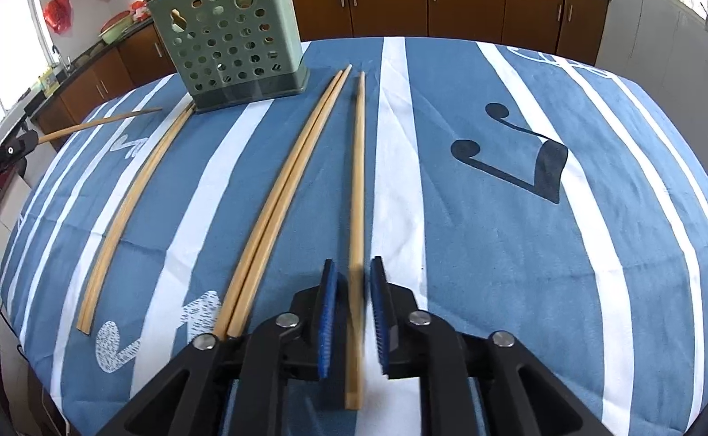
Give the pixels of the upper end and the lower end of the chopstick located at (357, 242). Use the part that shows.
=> (360, 72) and (352, 409)
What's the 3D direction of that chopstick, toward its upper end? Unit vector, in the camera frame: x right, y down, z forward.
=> x=0.03, y=-0.83, z=0.55
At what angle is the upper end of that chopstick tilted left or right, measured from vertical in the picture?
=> Right by 1°.
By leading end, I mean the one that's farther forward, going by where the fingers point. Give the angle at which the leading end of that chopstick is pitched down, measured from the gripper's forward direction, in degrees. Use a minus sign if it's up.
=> -38
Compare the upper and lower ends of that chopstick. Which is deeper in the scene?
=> The upper end.
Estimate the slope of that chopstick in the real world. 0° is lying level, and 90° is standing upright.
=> 1°.
